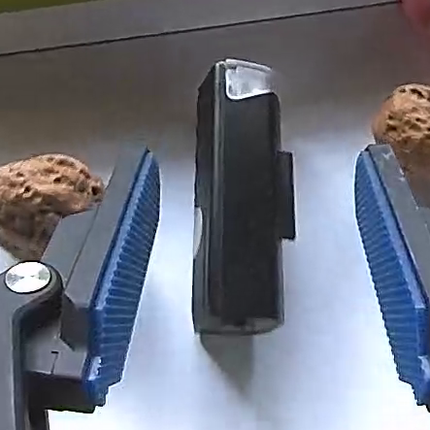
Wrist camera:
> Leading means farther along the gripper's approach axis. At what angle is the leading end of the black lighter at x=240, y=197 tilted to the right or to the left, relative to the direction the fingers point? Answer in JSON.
{"direction": "left", "degrees": 3}
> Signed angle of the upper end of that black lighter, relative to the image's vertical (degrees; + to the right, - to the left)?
-2
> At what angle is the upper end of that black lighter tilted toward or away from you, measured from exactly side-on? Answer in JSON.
{"direction": "away", "degrees": 22}
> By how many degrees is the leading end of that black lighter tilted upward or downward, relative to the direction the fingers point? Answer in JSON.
{"direction": "up", "degrees": 36}
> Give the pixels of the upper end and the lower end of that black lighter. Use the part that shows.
x=236, y=59 and x=245, y=334
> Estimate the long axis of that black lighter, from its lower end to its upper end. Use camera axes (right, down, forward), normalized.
[-0.01, -0.95, 0.32]
